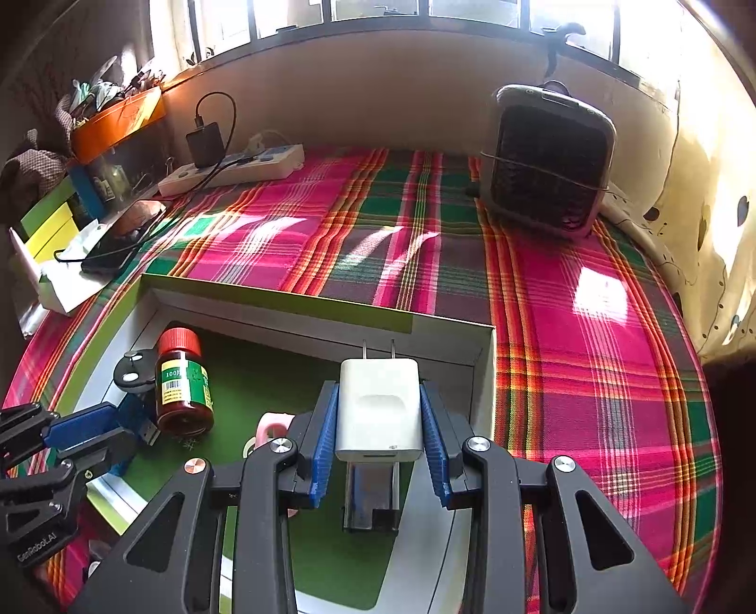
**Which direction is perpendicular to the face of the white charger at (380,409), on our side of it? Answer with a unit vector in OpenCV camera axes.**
(0.03, -0.65, -0.76)

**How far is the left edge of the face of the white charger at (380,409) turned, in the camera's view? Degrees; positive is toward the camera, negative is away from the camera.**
2

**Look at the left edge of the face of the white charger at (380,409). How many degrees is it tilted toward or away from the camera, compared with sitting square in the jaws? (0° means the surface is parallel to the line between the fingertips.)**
1 degree toward.

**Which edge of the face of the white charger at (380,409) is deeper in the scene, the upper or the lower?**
Upper.

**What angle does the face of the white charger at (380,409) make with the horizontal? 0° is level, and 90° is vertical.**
3 degrees.

